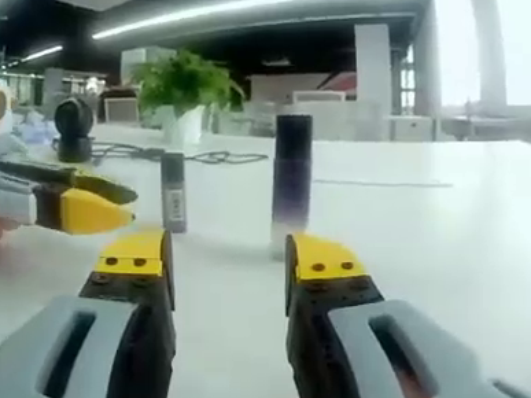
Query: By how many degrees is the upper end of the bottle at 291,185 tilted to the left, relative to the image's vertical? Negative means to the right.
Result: -6
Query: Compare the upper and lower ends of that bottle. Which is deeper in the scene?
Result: the lower end
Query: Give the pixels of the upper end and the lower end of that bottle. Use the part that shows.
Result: 297,114 and 283,255
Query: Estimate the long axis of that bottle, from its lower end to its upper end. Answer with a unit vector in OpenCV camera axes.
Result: x=0.07, y=-0.94, z=-0.33
